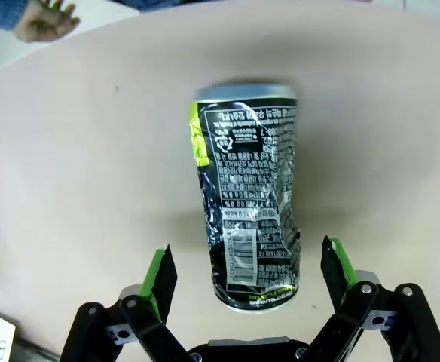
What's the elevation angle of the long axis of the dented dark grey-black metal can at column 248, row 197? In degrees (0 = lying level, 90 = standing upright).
2 degrees.
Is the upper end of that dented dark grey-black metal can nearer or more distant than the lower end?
Nearer.
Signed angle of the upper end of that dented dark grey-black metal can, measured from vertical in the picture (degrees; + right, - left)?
-2
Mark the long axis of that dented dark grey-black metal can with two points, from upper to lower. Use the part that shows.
column 242, row 83 and column 252, row 311
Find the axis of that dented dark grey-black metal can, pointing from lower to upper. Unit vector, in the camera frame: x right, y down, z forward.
(-0.07, -0.97, -0.24)
